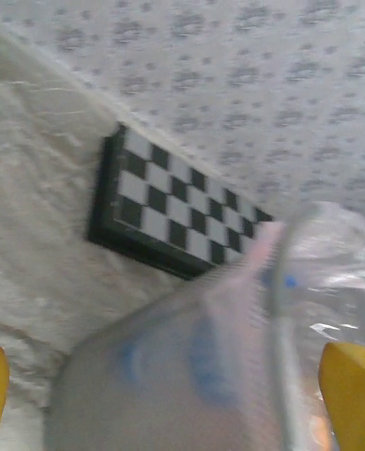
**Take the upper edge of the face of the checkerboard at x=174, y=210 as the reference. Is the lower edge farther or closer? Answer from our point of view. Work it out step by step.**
Normal (right, down, forward): x=0.67, y=-0.39, z=-0.63
Result: Closer.

